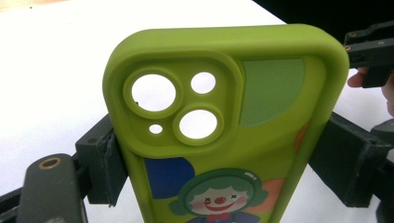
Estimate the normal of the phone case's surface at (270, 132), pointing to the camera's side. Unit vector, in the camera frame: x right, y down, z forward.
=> (0.10, 0.54, -0.84)
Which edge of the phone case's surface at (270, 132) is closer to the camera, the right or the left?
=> left
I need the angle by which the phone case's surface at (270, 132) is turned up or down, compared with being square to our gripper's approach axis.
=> 14 degrees down
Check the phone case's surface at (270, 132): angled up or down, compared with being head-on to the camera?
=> down
